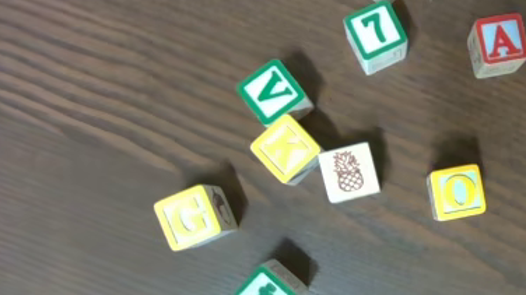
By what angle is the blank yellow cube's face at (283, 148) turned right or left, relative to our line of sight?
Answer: Left by 13 degrees.
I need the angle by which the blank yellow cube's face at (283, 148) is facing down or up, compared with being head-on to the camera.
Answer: Up by 7 degrees.
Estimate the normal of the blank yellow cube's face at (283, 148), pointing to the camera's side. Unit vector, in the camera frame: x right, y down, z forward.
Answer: (-0.26, -0.11, -0.96)
